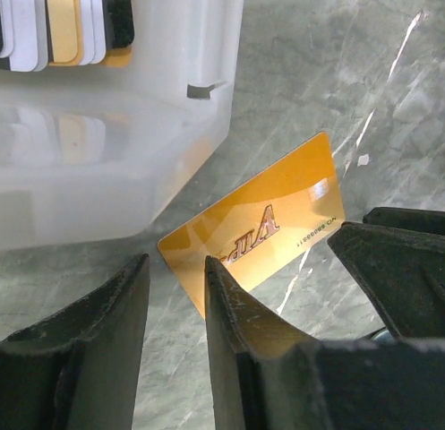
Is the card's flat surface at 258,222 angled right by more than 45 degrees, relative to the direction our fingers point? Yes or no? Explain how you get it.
Normal (right, down, forward): [0.48, 0.41, -0.77]
Fingers: [-0.04, -0.77, 0.64]
Result: no
